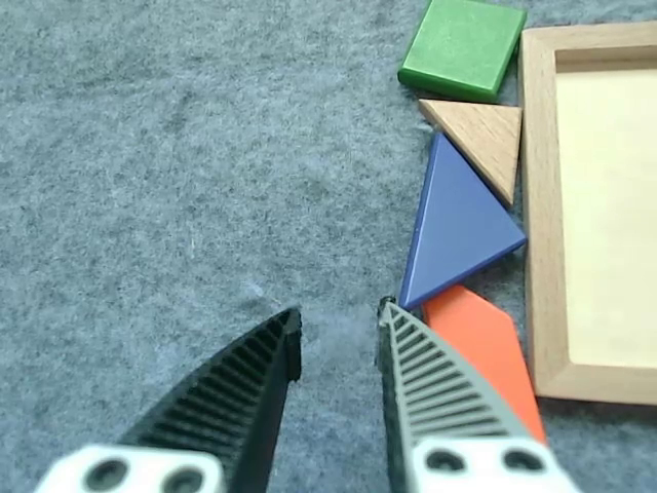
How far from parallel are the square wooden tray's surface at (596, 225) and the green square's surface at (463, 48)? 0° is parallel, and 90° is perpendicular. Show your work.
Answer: Normal (right, down, forward): [-0.18, -0.24, -0.95]
Other normal: [-0.20, -0.25, -0.95]
Result: 1 degree
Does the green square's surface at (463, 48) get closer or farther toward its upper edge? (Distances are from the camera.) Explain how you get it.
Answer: Normal (right, down, forward): [-0.20, -0.25, -0.95]
Result: farther
